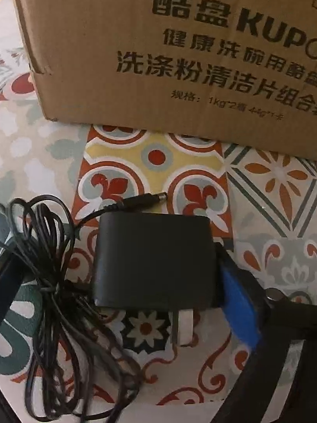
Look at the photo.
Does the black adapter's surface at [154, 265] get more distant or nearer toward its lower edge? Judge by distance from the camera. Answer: nearer
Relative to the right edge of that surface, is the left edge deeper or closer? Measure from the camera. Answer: closer
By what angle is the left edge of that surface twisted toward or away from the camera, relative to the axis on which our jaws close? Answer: 0 deg
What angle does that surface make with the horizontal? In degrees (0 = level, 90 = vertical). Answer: 2 deg
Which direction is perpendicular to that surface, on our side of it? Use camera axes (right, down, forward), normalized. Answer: [0.18, -0.41, -0.90]
